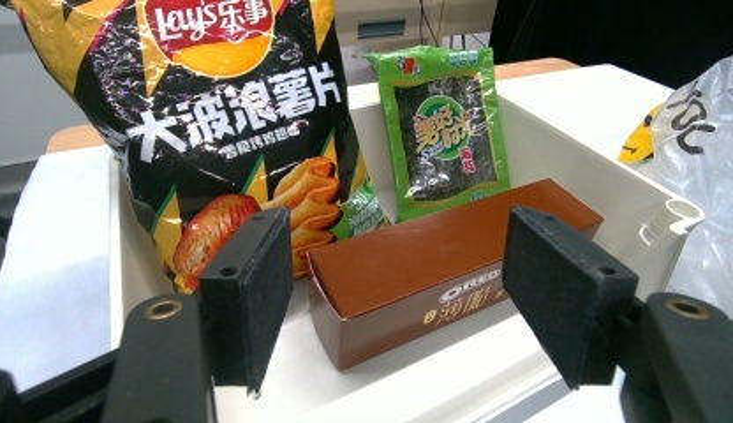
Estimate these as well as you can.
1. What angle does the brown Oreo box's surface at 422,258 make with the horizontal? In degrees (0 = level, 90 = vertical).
4 deg.
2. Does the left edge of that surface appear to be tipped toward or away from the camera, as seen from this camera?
Toward the camera.
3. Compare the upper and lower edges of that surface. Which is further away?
The upper edge.
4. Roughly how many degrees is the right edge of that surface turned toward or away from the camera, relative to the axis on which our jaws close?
5 deg away from the camera.
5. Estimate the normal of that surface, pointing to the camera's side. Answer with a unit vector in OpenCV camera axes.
(0.09, -0.72, -0.69)
